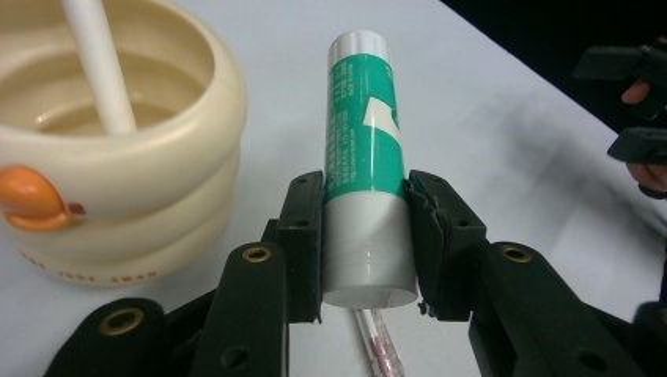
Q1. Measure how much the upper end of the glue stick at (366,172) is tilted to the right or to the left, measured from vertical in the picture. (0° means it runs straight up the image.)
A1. Left by 3 degrees

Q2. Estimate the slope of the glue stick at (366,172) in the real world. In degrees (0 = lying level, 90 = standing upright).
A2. 2 degrees

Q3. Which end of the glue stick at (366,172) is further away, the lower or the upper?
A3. Upper

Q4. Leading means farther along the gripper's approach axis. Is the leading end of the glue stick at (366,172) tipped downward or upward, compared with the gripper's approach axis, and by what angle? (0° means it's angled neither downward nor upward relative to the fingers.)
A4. Up by 41 degrees

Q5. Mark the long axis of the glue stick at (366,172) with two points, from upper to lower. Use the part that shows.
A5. (359,30) and (372,308)

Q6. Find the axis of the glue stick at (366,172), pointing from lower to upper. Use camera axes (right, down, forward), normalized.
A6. (0.01, -0.85, 0.53)

